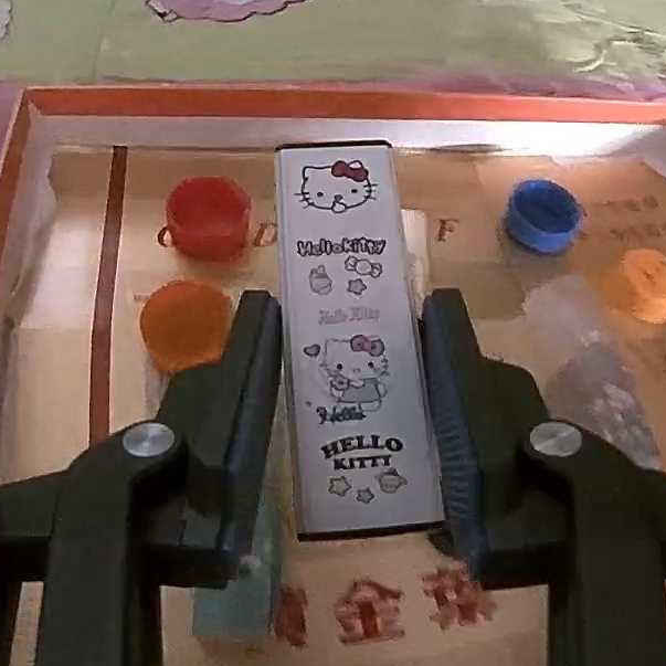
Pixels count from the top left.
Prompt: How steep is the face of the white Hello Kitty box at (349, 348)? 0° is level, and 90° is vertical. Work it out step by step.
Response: Normal (right, down, forward): (0.04, -0.31, -0.95)
Up: (0.14, -0.46, -0.88)
Result: 11 deg

